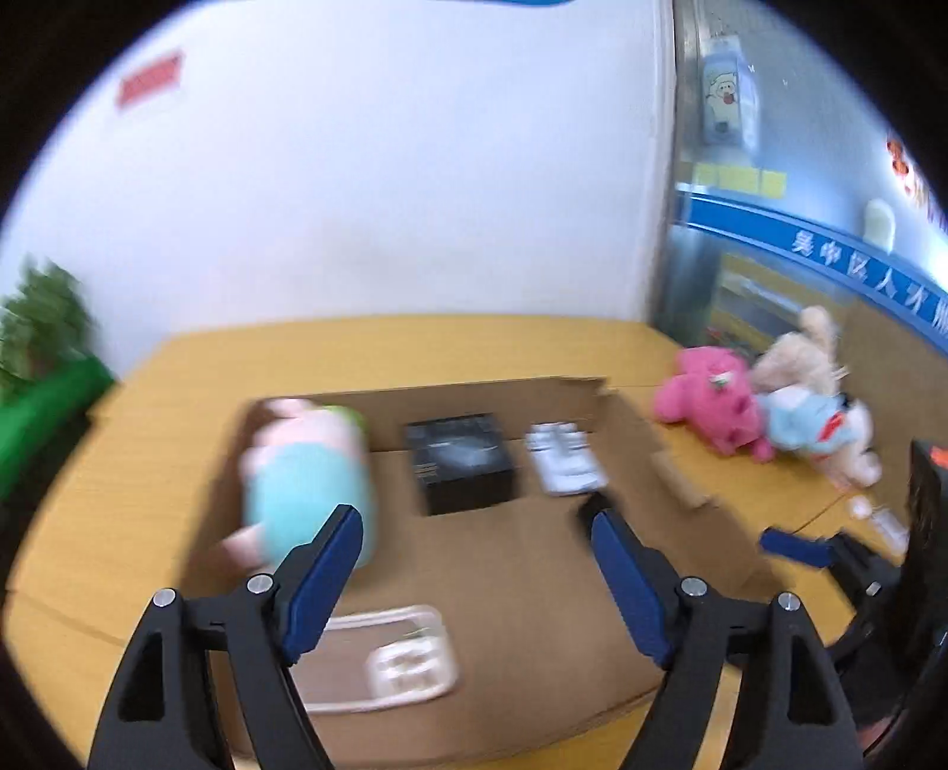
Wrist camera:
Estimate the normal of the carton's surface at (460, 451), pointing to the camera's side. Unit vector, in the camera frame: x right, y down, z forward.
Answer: x=0.03, y=-0.87, z=-0.50
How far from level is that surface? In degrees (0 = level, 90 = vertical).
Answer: 3°.
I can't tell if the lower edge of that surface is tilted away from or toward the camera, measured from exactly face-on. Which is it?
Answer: Toward the camera.
